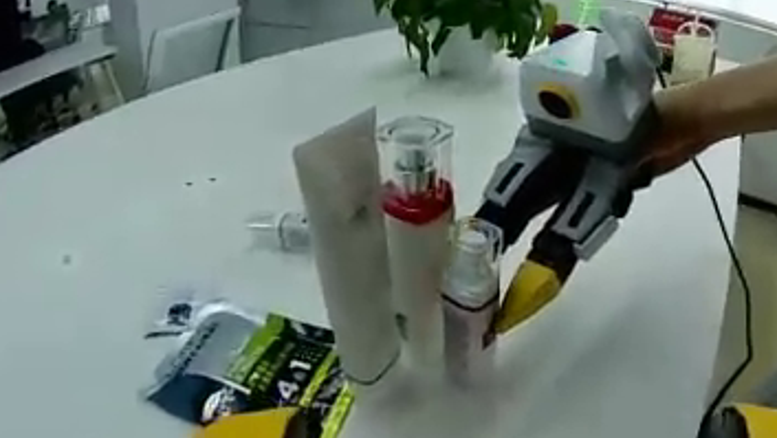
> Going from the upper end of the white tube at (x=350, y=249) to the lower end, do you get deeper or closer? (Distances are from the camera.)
deeper
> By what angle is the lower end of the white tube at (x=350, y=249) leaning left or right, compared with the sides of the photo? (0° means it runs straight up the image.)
9° right
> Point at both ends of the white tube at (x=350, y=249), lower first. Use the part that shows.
(x=375, y=383) and (x=334, y=113)
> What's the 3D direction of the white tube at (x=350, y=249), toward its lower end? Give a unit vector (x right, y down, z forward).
(0.07, 0.86, 0.50)
